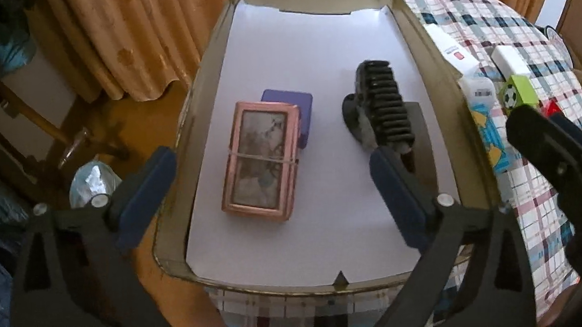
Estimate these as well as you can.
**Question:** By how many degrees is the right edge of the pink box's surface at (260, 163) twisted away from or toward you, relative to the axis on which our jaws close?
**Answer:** toward me by 8 deg

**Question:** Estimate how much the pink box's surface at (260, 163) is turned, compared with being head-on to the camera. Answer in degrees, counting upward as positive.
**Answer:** 7

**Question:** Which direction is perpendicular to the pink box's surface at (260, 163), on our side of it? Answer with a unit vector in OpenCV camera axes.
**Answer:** [-0.05, -0.12, -0.99]

